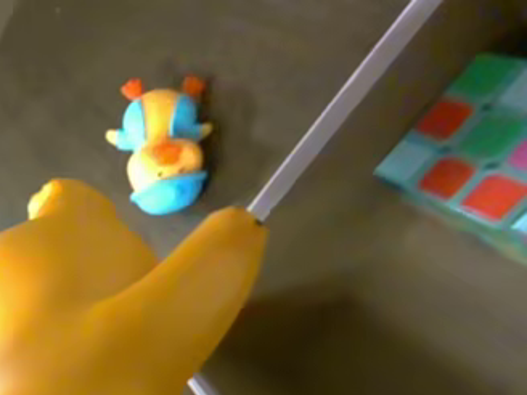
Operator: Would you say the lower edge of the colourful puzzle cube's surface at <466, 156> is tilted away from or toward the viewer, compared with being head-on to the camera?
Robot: toward
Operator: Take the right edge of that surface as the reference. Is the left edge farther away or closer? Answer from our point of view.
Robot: farther away
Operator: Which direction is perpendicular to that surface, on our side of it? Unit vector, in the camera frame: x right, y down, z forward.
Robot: x=-0.55, y=-0.38, z=-0.74
